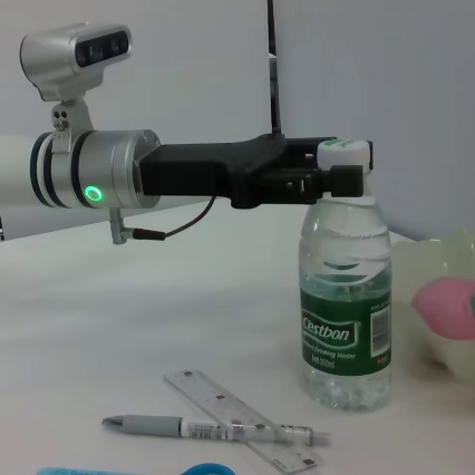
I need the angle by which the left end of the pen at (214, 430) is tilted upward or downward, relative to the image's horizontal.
Up by 4°.

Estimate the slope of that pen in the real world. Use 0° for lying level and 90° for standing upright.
0°.

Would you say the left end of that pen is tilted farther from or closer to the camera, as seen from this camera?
Farther.

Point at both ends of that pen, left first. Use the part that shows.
(102, 423) and (329, 438)

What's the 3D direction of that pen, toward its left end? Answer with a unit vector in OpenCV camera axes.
(-0.99, 0.00, 0.14)

